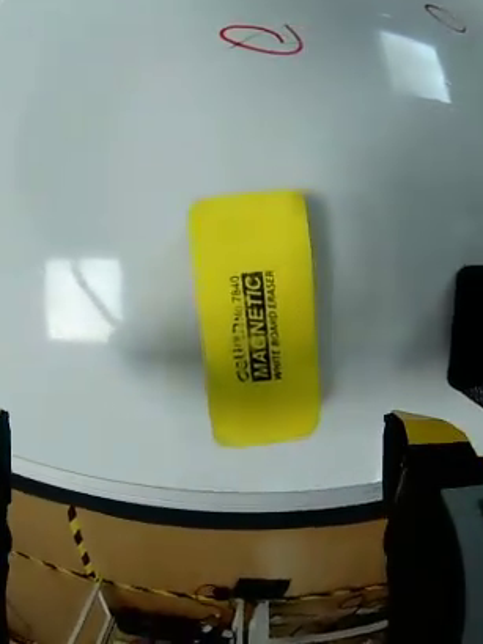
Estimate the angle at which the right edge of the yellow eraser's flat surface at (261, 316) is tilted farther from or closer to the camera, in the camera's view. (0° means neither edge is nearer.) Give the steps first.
Normal (right, down, forward): x=-0.01, y=0.19, z=-0.98
Result: farther by 3 degrees
